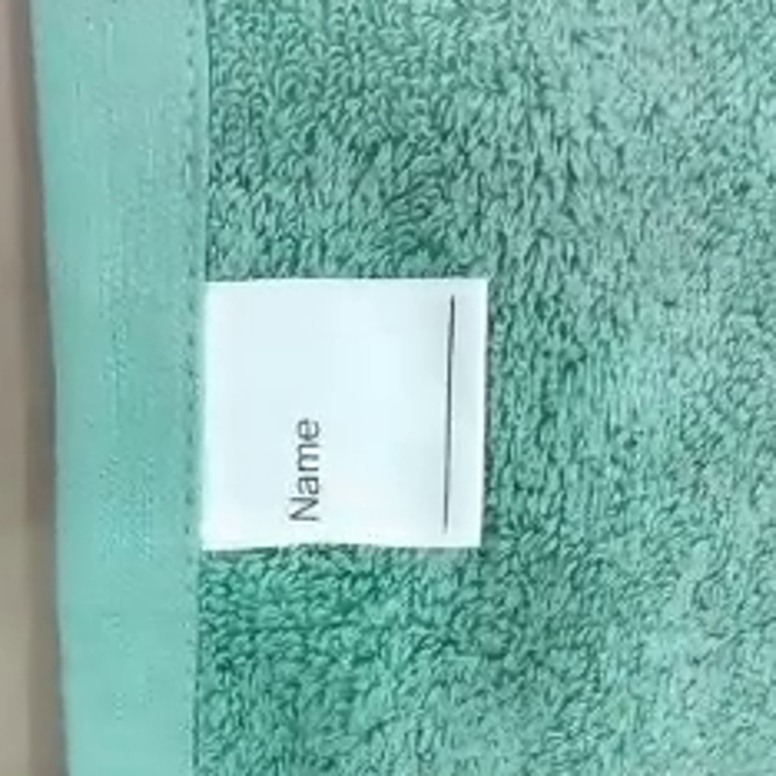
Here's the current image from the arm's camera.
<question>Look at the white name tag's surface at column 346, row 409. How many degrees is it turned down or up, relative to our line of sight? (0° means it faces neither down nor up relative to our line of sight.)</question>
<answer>Down by 18°.</answer>
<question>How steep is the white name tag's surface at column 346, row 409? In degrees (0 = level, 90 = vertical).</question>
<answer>0°.</answer>
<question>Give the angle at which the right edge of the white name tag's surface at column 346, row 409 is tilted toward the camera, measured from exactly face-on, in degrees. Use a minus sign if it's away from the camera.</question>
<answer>-16</answer>
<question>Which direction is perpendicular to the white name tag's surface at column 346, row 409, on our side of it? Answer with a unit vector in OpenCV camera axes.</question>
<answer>[0.29, 0.28, -0.92]</answer>
